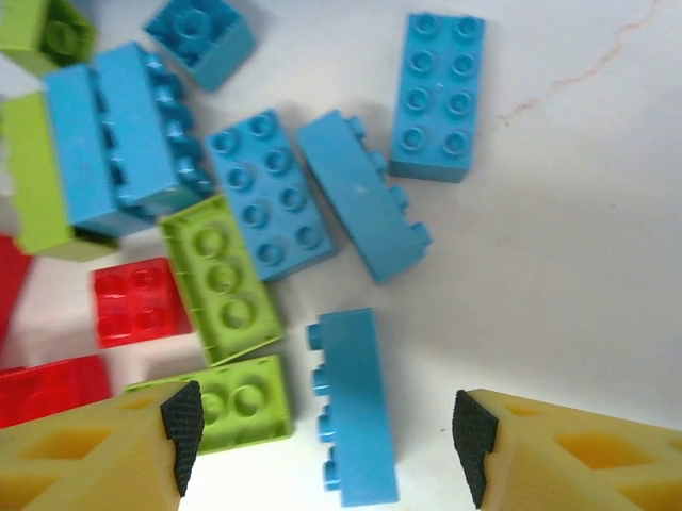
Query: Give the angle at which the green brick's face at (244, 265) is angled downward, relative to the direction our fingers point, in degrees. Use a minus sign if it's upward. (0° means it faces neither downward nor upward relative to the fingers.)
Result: -34
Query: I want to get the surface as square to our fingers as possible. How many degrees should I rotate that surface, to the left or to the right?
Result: Turn it 3 degrees right
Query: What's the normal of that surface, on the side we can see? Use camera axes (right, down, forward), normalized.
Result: (-0.05, -0.12, -0.99)
